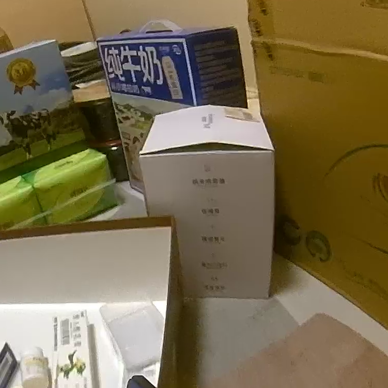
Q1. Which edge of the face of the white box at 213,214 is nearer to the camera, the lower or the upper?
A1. upper

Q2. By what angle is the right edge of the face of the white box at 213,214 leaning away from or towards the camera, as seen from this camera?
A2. towards by 1°

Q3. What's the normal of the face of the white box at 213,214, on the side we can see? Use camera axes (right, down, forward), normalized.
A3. (-0.06, 0.46, -0.88)

